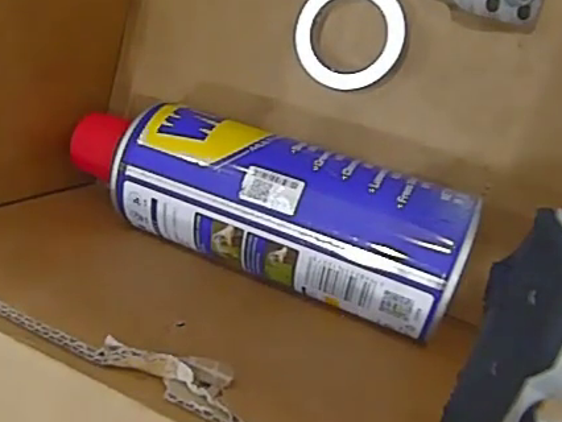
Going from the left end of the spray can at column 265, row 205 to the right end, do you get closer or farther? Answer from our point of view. Closer
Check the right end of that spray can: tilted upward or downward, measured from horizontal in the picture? Down
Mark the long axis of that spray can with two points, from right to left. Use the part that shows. column 458, row 281 and column 74, row 131
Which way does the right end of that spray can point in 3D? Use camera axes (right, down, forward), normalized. (0.90, 0.35, -0.25)
